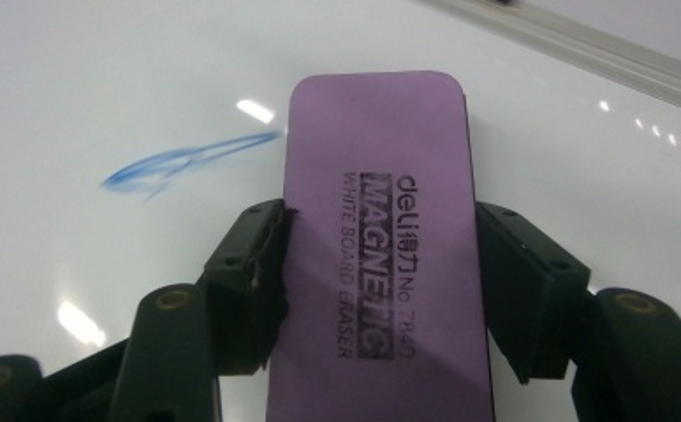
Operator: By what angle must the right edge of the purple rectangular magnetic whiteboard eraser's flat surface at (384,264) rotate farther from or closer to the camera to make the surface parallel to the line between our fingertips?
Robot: turn it 5° farther from the camera
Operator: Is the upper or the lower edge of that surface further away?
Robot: upper
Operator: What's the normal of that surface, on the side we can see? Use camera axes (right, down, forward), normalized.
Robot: x=-0.07, y=-0.30, z=-0.95
